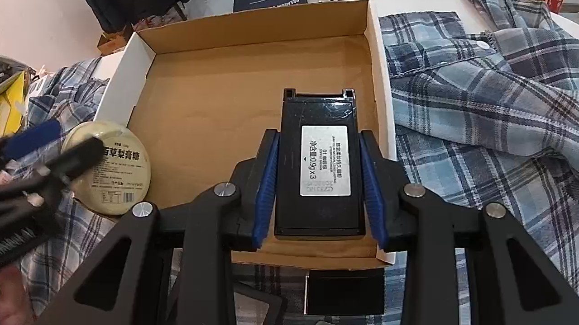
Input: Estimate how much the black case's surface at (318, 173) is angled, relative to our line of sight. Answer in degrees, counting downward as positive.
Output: -17
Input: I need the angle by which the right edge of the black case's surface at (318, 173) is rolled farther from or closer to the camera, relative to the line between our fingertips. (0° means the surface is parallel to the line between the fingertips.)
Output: 3 degrees closer
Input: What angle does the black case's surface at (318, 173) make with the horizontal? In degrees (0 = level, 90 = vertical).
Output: 7 degrees
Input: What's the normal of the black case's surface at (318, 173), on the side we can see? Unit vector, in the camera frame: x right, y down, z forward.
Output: x=-0.12, y=-0.33, z=-0.94
